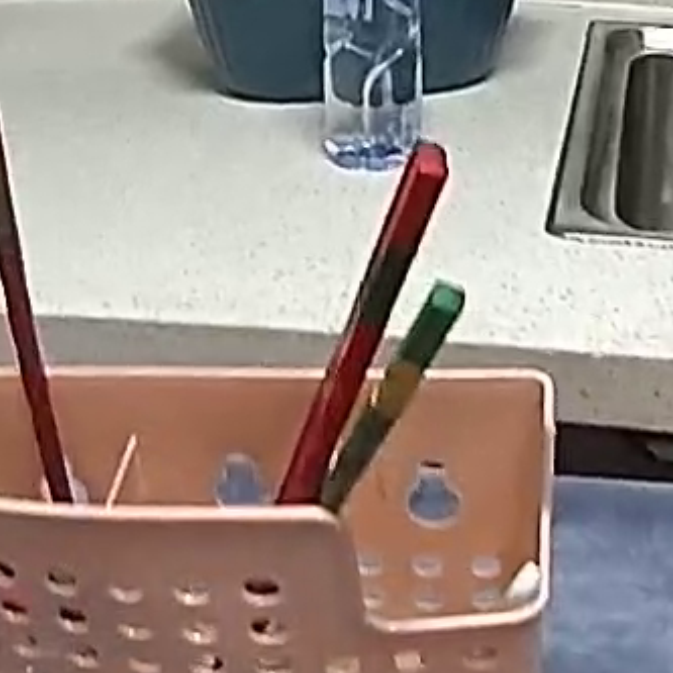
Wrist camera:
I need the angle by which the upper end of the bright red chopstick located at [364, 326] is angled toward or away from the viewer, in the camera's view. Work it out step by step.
Ends: upper [438, 145]; lower [292, 507]
Axis, lower to upper (right, down, forward): x=0.30, y=-0.77, z=-0.56
Result: 34° toward the viewer

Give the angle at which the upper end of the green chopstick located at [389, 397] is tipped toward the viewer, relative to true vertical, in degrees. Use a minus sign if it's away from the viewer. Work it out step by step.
Ends: upper [456, 286]; lower [323, 507]
Axis, lower to upper (right, down, forward): x=0.29, y=-0.58, z=-0.76
Up: x=-0.07, y=-0.88, z=-0.48
Result: 25

